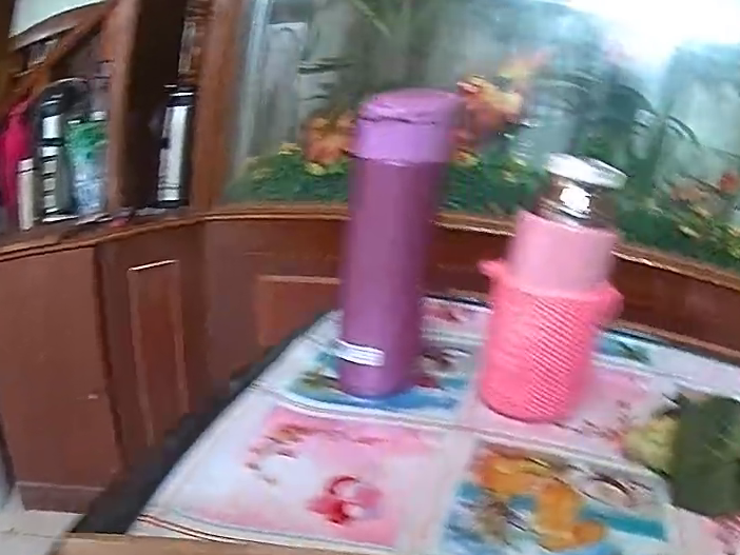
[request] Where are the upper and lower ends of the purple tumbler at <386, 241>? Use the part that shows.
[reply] <403, 88> and <378, 397>
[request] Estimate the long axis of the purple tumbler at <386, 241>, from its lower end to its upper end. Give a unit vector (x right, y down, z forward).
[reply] x=0.02, y=-0.97, z=-0.25
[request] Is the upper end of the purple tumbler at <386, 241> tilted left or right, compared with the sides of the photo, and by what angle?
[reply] 5° right.
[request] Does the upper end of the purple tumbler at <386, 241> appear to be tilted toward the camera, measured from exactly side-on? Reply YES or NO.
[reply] YES
